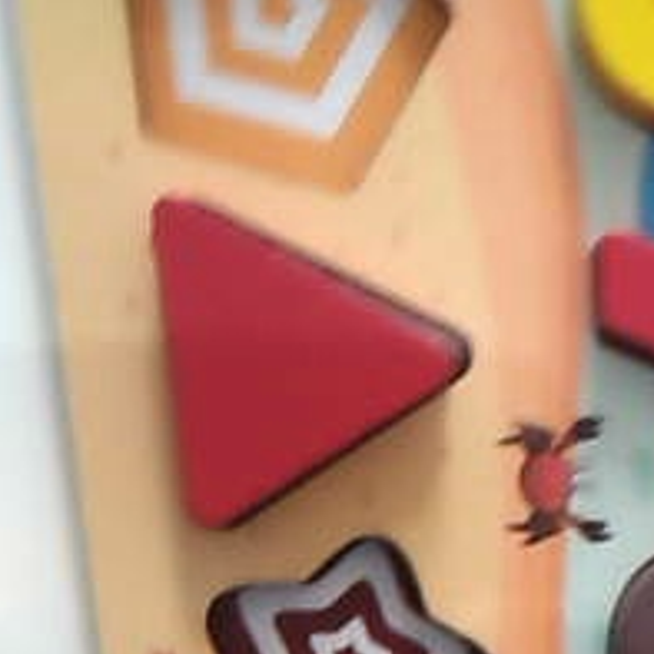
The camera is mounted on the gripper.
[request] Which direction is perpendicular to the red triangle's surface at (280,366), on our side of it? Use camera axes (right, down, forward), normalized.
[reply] [-0.06, -0.13, -0.99]
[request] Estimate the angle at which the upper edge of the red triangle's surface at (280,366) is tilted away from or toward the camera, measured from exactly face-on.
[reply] away by 6°
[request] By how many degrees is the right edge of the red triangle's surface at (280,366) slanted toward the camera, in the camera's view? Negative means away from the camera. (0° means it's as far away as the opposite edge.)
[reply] 5
